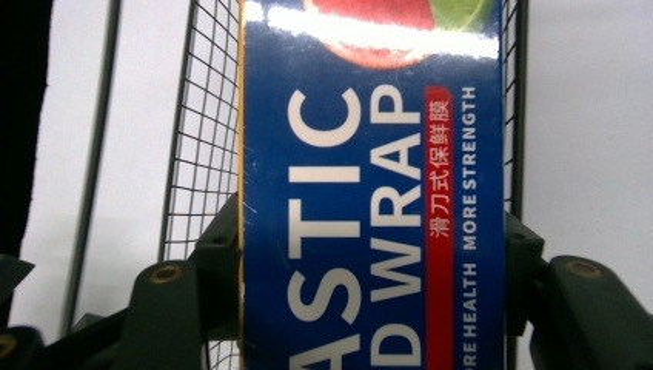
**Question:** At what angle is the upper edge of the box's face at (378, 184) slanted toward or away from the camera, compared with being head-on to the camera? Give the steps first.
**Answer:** Normal (right, down, forward): (-0.06, 0.02, -1.00)
Result: 1° toward the camera

